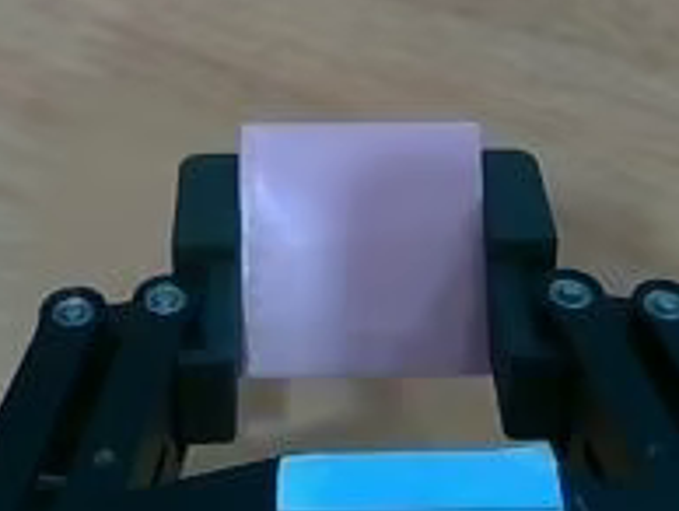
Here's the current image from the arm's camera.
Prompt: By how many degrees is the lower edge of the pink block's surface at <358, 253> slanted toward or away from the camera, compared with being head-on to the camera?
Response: Away from the camera by 1 degree.

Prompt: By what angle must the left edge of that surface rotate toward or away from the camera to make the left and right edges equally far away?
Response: Turn it away from the camera by 1 degree.

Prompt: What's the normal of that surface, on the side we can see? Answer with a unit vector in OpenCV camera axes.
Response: (0.00, 0.02, -1.00)

